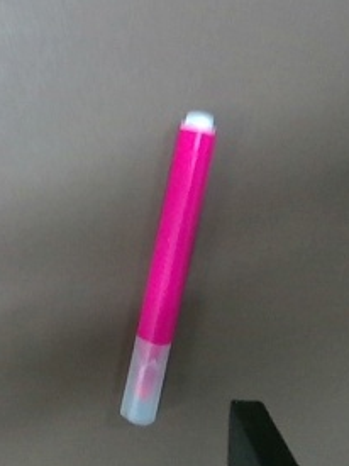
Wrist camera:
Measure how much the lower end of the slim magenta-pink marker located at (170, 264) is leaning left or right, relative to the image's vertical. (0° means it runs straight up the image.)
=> left by 12°
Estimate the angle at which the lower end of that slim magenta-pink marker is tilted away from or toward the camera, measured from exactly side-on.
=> away from the camera by 15°
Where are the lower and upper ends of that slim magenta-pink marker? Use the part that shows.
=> (136, 424) and (201, 112)
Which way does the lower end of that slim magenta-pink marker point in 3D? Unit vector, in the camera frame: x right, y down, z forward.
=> (-0.20, 0.96, 0.20)
